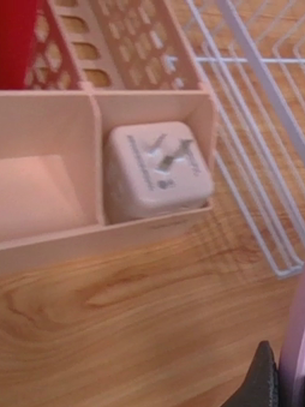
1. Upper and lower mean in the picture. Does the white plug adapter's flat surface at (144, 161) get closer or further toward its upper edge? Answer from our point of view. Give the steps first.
Normal (right, down, forward): (0.32, -0.42, -0.85)
Result: further
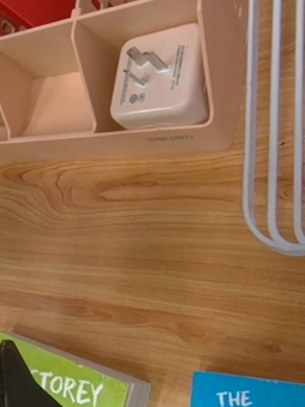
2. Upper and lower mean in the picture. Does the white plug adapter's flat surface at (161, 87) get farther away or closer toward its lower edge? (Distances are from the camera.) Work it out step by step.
Normal (right, down, forward): (-0.47, -0.23, -0.85)
Result: closer
